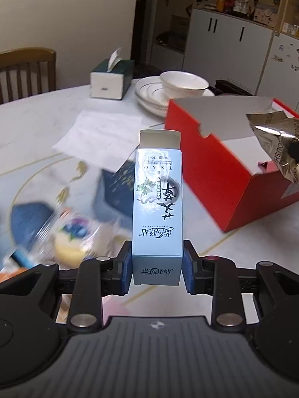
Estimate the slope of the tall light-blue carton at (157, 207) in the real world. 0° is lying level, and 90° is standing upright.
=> 28°
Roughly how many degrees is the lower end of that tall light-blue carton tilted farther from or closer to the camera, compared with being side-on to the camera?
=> 16° closer
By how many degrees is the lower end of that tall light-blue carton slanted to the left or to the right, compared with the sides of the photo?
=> 2° left
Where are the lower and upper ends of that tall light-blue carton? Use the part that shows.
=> (154, 285) and (160, 129)
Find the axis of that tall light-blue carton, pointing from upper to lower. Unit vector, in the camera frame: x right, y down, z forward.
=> [-0.05, 0.96, -0.28]
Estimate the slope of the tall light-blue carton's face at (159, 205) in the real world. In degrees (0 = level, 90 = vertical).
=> 27°
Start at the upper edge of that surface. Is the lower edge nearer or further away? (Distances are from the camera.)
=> Nearer
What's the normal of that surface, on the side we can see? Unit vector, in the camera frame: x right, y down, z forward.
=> [-0.02, -0.30, -0.96]
